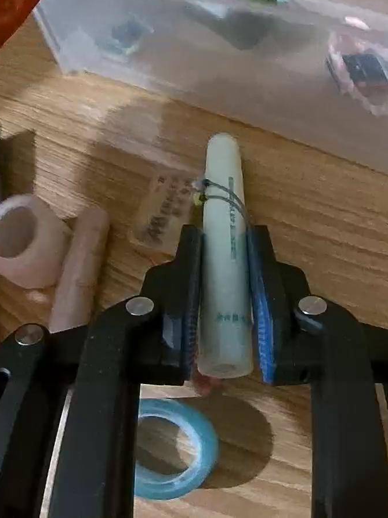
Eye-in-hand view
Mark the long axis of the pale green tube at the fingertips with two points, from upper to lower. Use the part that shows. (223, 134) and (226, 378)
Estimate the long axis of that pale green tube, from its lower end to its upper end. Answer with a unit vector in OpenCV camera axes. (0.05, -0.81, 0.58)
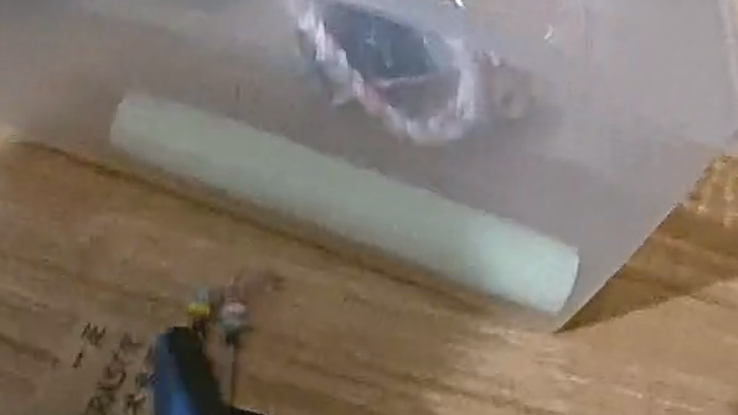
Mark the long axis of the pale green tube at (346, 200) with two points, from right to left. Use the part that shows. (572, 290) and (114, 114)
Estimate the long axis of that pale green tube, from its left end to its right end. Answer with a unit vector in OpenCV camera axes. (0.94, 0.35, 0.03)
